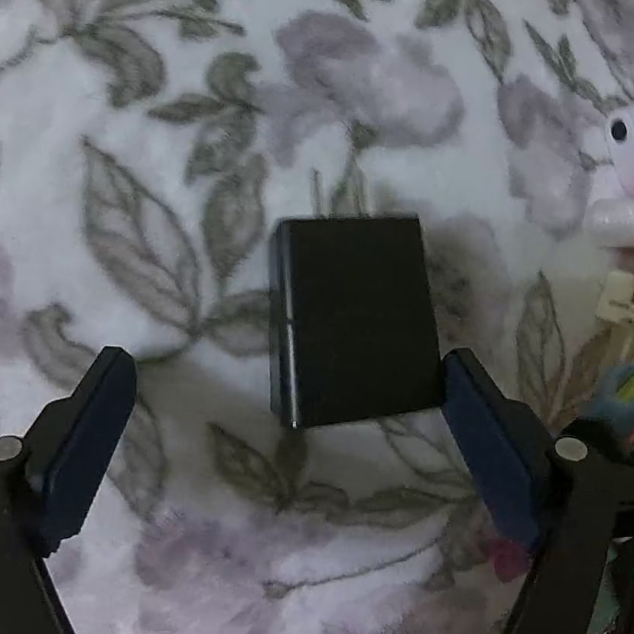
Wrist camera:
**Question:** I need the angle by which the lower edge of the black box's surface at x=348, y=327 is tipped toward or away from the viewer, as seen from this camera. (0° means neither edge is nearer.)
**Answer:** 6° toward the viewer

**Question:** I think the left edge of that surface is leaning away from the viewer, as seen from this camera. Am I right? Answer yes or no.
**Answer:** No

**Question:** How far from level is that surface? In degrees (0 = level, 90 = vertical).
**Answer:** 9°

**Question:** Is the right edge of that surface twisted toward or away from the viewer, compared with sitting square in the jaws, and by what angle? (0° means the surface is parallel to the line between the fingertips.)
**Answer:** 9° away from the viewer

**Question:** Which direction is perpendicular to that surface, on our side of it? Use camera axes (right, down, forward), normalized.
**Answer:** x=0.24, y=-0.12, z=-0.96

